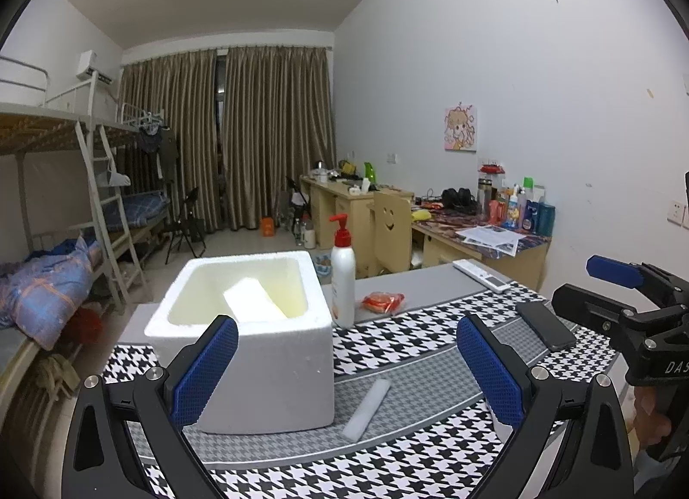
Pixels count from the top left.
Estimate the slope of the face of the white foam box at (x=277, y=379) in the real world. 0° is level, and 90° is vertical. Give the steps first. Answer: Normal (right, down, forward): [0.25, 0.34, -0.91]
Up: [0.00, -0.94, -0.35]
Result: 90°
